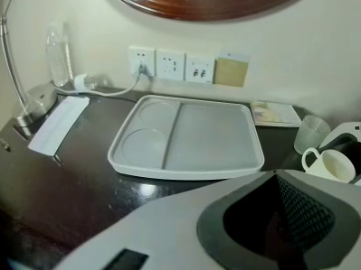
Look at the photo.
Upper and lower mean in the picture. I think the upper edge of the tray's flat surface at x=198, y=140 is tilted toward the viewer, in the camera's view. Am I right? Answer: nope
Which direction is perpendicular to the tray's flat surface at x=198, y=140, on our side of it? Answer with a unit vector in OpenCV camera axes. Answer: x=-0.06, y=-0.66, z=-0.75
